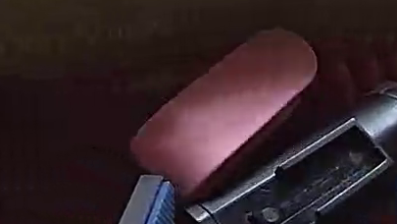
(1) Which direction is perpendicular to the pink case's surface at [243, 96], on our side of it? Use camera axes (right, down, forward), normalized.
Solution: x=0.12, y=-0.47, z=-0.87
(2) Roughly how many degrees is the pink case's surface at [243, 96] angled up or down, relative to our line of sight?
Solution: 30° up
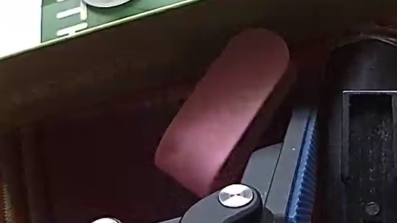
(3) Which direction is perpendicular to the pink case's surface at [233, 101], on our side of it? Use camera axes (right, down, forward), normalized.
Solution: x=-0.22, y=-0.35, z=-0.91
